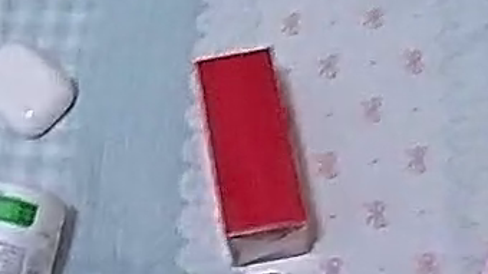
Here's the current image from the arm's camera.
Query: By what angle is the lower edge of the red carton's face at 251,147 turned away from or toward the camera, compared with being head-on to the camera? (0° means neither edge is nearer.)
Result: 27° toward the camera
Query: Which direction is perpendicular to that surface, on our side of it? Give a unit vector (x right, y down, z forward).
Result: x=-0.07, y=-0.47, z=-0.88
